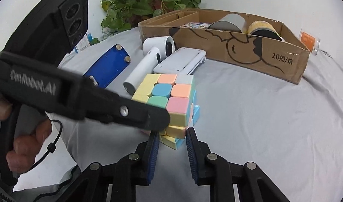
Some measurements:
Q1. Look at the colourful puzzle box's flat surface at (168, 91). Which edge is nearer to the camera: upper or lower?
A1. lower

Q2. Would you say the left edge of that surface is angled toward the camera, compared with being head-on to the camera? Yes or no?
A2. no

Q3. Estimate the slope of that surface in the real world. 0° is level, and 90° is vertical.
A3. 3°

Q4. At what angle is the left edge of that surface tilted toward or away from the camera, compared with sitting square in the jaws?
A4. away by 7°

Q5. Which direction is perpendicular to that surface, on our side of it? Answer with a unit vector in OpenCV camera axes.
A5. [-0.11, -0.66, -0.74]

